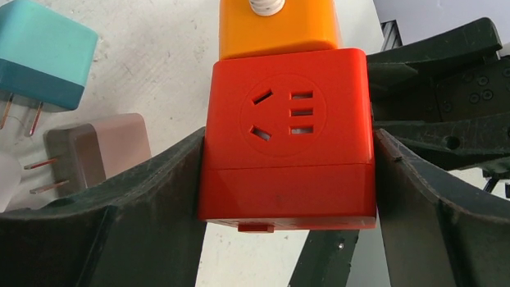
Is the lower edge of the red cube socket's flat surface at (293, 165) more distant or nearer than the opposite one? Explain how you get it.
Normal (right, down, forward): (-0.24, -0.23, -0.94)
Result: Nearer
